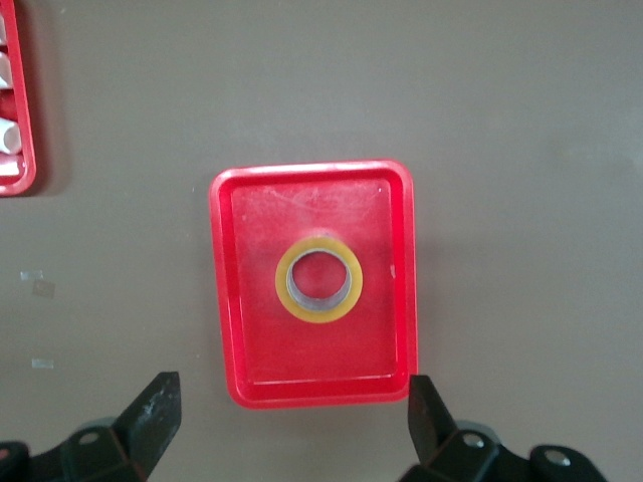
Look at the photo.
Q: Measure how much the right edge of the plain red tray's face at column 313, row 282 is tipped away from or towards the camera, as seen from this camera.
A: 2 degrees towards
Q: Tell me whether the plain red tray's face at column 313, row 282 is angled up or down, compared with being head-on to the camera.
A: Down
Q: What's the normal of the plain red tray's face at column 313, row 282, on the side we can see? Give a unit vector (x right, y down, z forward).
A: [-0.01, 0.12, -0.99]
